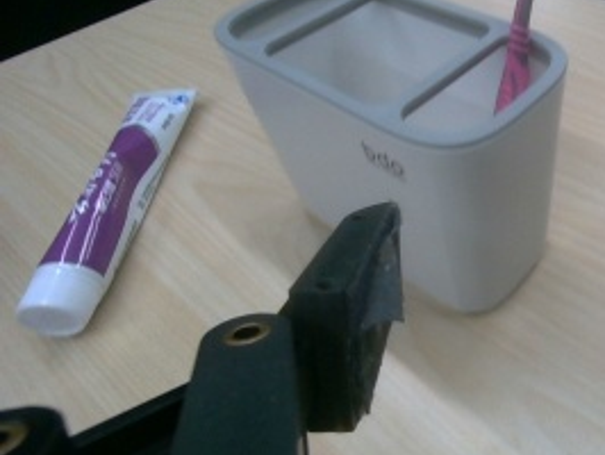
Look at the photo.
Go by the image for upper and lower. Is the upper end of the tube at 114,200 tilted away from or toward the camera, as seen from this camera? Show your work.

Ends: upper 177,82; lower 43,335
Axis, lower to upper (right, down, forward): [0.09, -0.73, 0.68]
Result: away from the camera

